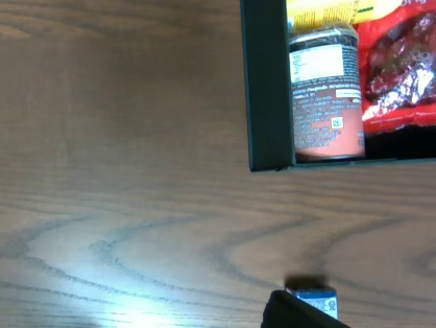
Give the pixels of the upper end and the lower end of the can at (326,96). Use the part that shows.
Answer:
(323,28) and (329,159)
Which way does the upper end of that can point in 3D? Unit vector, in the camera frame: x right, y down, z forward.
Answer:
x=-0.06, y=-1.00, z=0.04
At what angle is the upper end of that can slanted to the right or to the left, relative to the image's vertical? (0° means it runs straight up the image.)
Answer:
left by 3°
